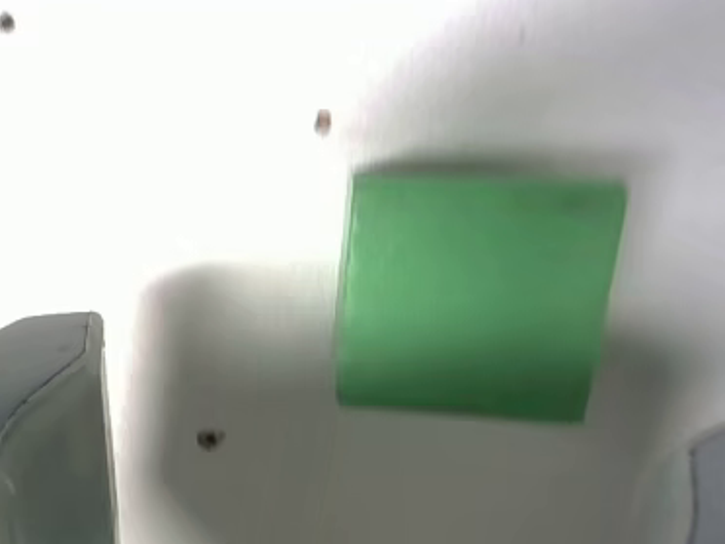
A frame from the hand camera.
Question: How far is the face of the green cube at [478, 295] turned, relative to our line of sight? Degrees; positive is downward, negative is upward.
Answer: 10

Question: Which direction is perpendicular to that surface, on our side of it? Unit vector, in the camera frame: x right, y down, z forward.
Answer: (-0.02, 0.15, -0.99)

